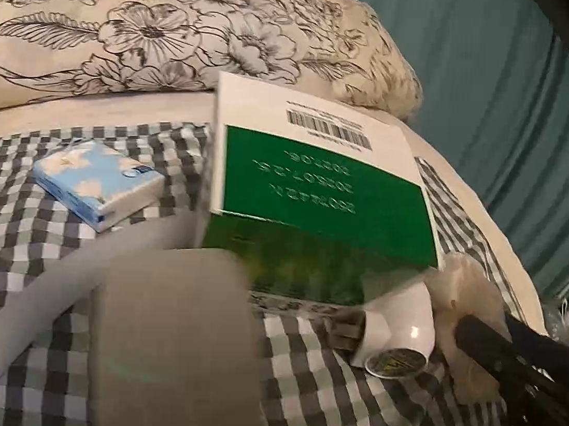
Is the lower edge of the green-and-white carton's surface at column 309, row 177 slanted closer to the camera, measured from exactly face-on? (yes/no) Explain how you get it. Normal (right, down, forward): [0.36, -0.51, -0.78]
Result: yes
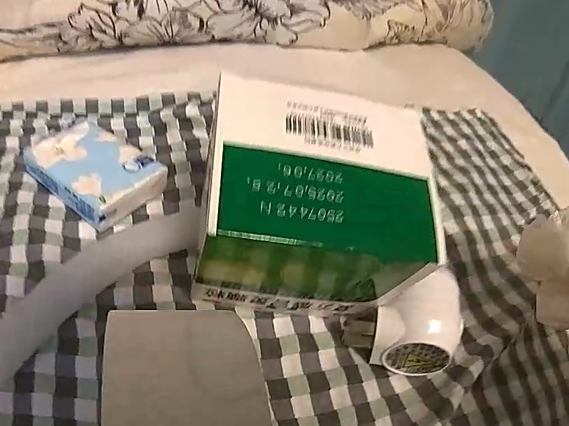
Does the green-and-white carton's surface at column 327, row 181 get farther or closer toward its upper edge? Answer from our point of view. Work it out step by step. Normal (right, down, forward): [0.26, -0.45, -0.86]
Result: farther
